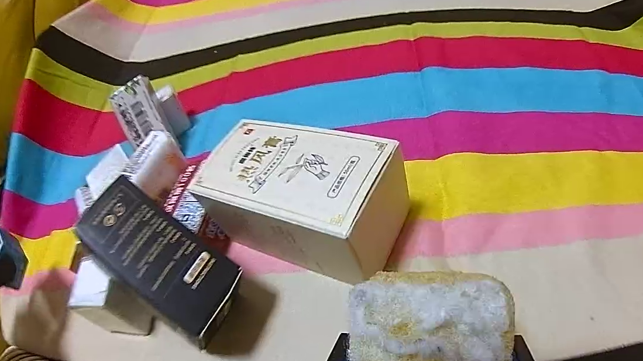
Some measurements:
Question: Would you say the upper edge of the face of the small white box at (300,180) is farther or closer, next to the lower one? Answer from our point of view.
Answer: farther

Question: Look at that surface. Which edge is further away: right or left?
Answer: left

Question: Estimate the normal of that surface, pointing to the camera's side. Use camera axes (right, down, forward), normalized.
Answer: x=-0.29, y=-0.63, z=-0.72

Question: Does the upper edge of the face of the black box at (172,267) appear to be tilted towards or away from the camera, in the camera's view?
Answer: away

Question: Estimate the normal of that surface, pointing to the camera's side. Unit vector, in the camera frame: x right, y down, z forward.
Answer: x=0.28, y=-0.54, z=-0.79

